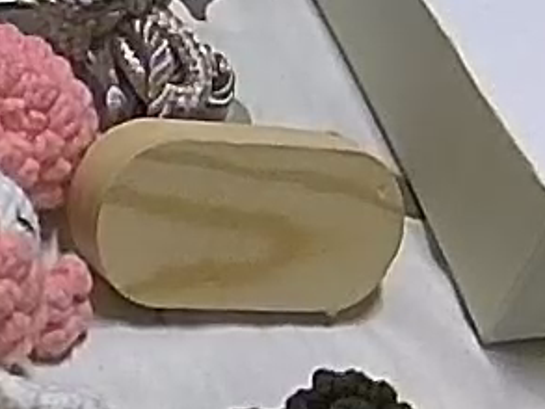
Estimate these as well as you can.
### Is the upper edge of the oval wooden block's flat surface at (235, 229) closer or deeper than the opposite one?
closer

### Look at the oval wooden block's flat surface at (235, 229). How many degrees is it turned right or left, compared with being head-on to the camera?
right by 26°

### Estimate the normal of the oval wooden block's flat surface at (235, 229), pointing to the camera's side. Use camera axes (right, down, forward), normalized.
x=0.45, y=0.23, z=-0.86

